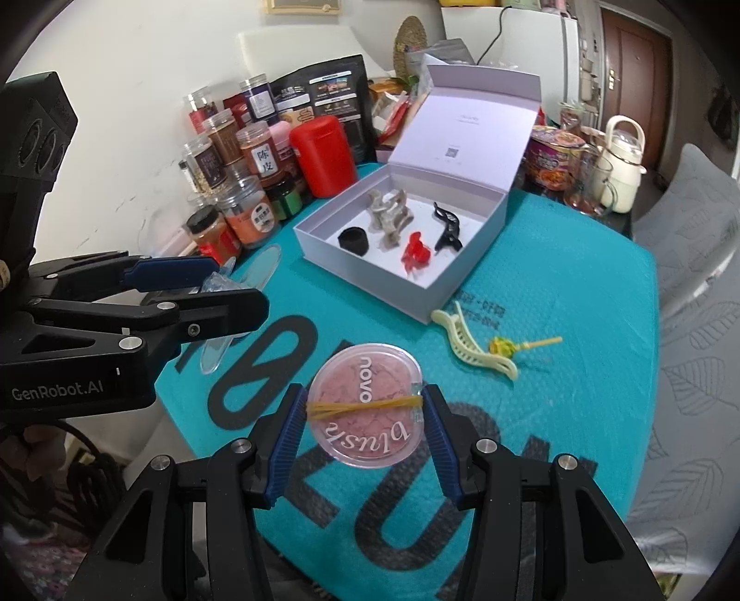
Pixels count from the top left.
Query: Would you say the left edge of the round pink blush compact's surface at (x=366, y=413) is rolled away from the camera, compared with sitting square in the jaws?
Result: Yes.
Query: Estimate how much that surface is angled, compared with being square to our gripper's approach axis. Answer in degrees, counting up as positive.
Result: 44
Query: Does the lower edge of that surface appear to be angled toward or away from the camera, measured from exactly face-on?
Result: Toward the camera.
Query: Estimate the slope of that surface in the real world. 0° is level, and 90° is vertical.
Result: 8°.
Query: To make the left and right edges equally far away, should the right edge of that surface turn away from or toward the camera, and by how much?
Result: Turn it 9° away from the camera.
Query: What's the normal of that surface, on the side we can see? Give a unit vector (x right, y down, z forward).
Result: (-0.14, -0.52, -0.84)
